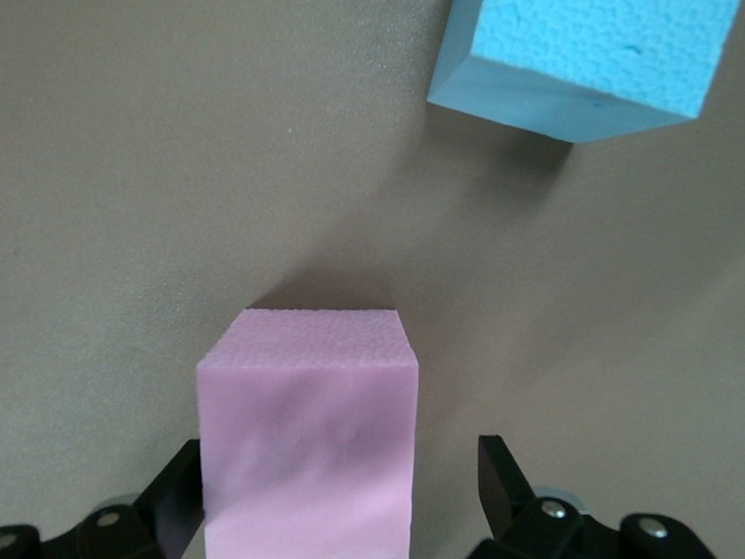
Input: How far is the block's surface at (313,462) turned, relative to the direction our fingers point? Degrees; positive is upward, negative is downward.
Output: -4
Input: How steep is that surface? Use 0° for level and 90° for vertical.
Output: 1°
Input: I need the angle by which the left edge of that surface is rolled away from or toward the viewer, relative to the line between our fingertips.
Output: toward the viewer by 2°
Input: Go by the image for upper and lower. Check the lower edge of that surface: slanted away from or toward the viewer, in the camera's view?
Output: away from the viewer
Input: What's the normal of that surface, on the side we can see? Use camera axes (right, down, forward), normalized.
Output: [0.04, 0.19, -0.98]
